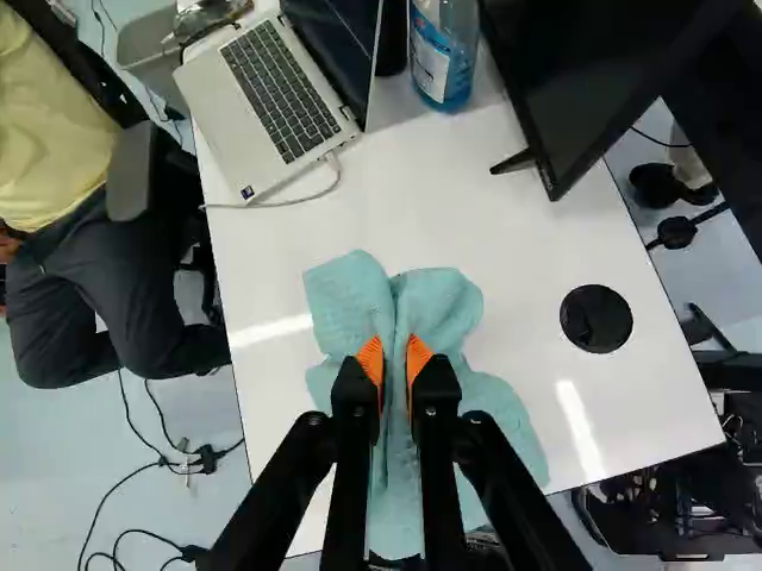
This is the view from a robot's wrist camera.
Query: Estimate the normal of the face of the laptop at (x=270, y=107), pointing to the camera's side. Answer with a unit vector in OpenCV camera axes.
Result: (-0.15, -0.19, -0.97)
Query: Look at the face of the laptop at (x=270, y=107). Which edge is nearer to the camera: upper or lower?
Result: lower
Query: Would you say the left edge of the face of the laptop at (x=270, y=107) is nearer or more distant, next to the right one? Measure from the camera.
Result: more distant
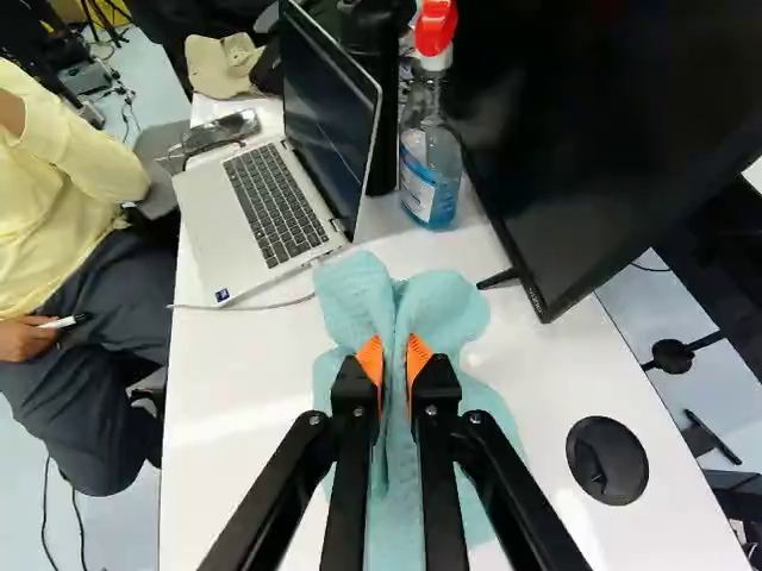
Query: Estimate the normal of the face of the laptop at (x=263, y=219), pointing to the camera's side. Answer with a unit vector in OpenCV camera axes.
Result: (-0.08, -0.46, -0.89)
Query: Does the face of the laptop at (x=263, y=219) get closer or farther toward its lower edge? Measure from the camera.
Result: closer
